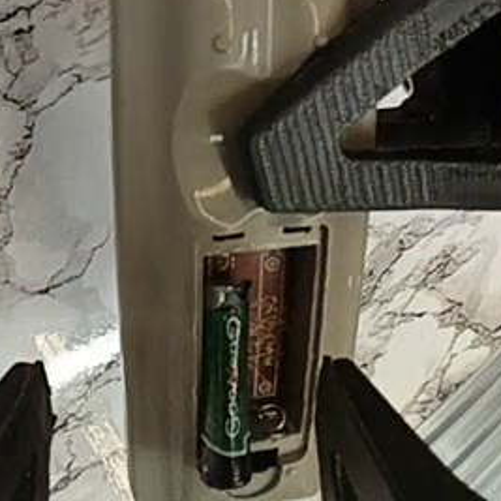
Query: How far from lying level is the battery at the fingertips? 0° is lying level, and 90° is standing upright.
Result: 9°.
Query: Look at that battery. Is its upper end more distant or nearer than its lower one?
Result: Nearer.
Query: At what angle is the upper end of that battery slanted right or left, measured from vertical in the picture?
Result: Right by 1°.
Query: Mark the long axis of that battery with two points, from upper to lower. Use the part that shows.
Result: <226, 284> and <222, 488>
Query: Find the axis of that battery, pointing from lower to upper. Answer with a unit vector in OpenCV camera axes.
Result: x=0.01, y=-0.95, z=-0.32
